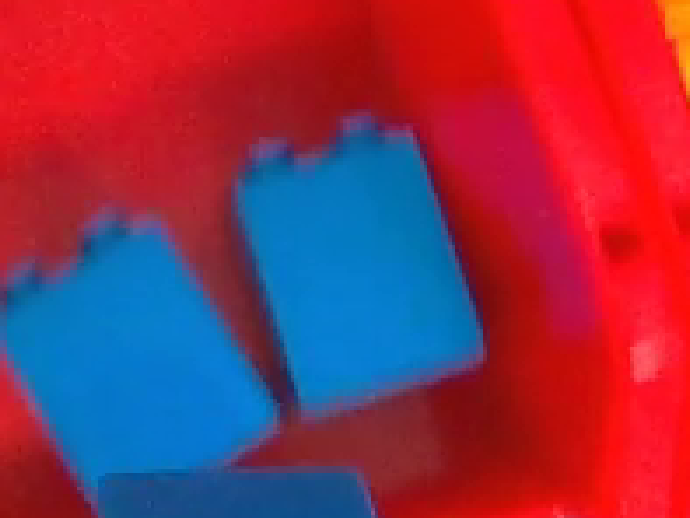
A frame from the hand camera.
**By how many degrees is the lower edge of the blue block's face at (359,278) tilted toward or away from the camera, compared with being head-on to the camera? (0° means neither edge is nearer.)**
8° toward

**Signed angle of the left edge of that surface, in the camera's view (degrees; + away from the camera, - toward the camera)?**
-7

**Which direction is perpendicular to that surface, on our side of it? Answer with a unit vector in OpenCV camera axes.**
(0.12, -0.14, -0.98)

